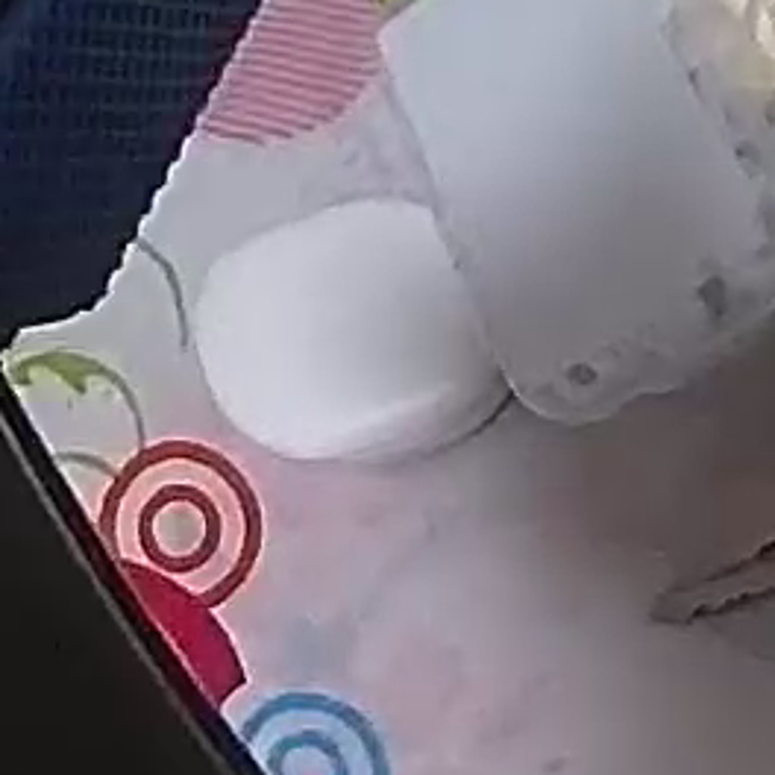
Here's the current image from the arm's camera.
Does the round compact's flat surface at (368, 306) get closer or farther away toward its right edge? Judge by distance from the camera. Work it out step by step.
Normal (right, down, forward): [-0.24, -0.35, -0.91]
Result: Closer.
